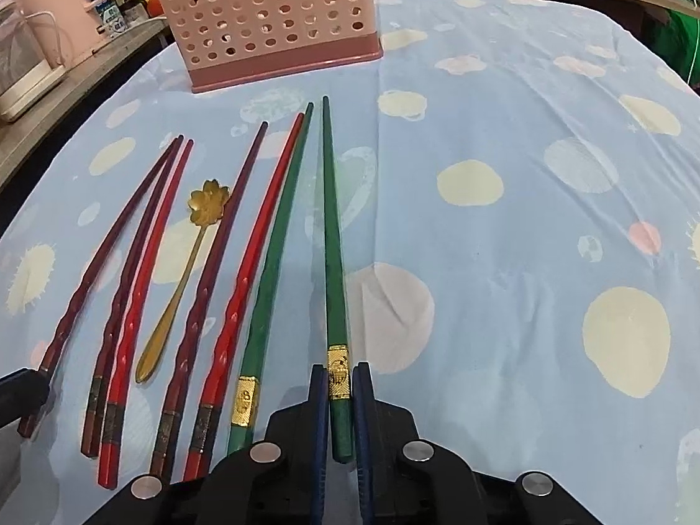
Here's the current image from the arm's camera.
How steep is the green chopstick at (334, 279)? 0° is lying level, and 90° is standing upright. 4°
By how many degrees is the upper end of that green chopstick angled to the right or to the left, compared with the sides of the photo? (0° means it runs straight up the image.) left by 3°
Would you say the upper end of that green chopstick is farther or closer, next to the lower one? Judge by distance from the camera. farther
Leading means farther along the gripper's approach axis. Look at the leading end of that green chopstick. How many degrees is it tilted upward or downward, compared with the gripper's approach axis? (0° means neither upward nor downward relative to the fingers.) up by 35°
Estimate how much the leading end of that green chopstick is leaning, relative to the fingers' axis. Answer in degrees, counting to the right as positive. -3
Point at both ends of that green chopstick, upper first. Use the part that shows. (325, 95) and (344, 463)
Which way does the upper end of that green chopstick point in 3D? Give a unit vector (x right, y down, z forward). x=-0.06, y=-0.73, z=0.68
